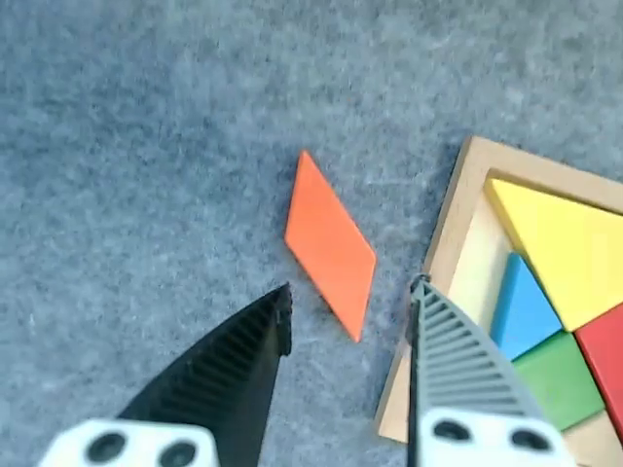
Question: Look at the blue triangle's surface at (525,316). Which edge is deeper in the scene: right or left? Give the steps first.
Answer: Normal (right, down, forward): x=0.08, y=0.05, z=-1.00
Result: right

